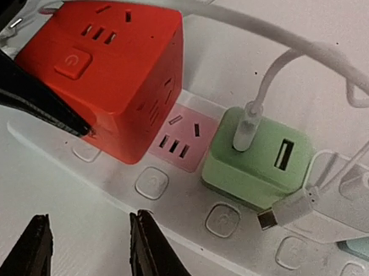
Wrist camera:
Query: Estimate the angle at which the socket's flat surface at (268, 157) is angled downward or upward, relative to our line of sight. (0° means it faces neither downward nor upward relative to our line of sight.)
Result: 22° up
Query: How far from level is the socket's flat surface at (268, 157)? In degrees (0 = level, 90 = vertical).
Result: 3°
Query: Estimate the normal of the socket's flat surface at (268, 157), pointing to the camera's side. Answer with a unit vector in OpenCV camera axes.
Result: (-0.01, -0.42, -0.91)
